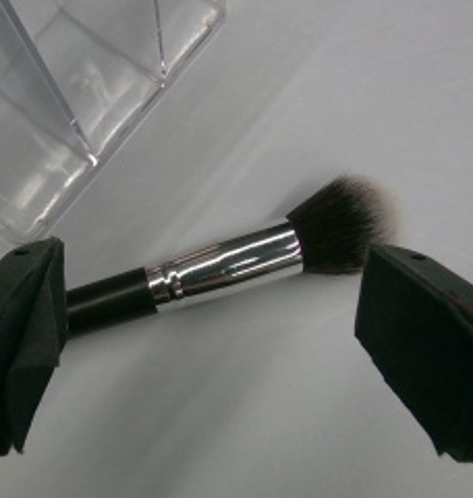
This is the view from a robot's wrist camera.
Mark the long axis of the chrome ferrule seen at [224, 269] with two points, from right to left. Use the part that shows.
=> [300, 246] and [151, 292]
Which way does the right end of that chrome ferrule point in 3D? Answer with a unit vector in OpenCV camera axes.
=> [0.95, -0.30, 0.10]
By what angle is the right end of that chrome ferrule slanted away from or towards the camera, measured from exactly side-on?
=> 4° away from the camera
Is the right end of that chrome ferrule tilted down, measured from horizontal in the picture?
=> nope
